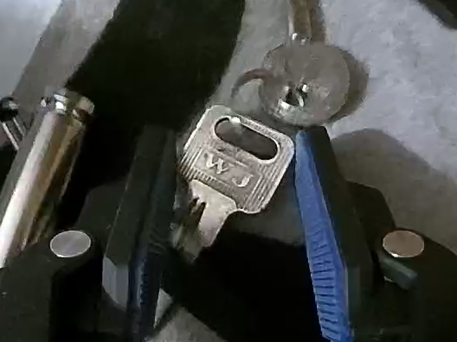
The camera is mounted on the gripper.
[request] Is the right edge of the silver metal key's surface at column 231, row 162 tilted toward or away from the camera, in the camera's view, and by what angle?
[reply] Toward the camera by 1 degree.
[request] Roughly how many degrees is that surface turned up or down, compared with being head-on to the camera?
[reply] Up by 18 degrees.
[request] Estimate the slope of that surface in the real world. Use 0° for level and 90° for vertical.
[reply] 1 degree.
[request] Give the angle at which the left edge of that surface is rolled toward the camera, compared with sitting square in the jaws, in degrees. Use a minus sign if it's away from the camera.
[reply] -1
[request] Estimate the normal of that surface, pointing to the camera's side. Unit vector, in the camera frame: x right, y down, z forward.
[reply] (-0.02, -0.29, -0.96)
